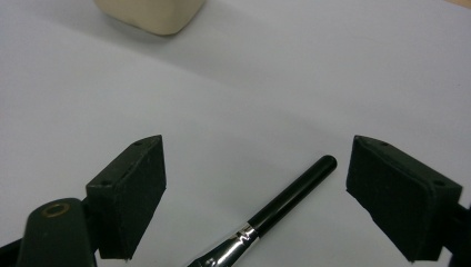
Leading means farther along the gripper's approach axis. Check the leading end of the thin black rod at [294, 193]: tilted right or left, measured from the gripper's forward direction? Right
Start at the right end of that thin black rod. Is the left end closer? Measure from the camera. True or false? True
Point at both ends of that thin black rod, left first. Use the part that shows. [253, 229] and [334, 158]
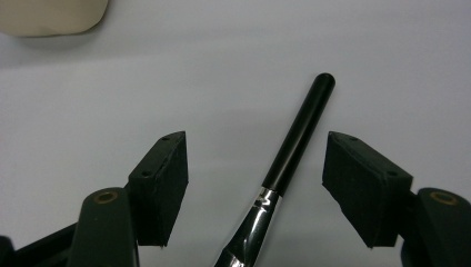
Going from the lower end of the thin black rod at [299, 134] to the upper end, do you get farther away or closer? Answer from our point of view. Farther away
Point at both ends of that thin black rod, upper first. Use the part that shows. [329, 74] and [271, 190]
